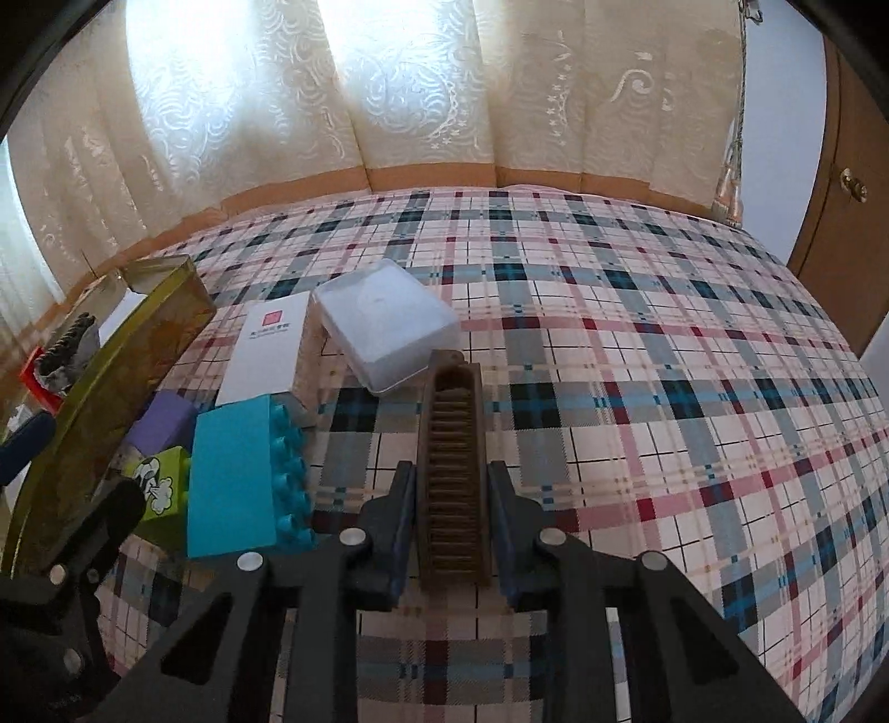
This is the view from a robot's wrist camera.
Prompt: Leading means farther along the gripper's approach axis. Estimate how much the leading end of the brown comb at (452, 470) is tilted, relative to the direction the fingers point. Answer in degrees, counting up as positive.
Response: 36

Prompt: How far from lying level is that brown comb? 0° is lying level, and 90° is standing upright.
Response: 1 degree

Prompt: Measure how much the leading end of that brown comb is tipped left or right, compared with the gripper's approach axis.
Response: Right by 2 degrees

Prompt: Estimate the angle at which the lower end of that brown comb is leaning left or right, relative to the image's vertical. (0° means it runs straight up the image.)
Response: Left by 1 degree

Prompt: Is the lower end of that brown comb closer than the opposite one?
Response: Yes

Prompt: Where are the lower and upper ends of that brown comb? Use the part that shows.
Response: (450, 588) and (454, 350)

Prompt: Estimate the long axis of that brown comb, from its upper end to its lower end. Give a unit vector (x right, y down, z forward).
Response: x=-0.03, y=0.74, z=-0.67

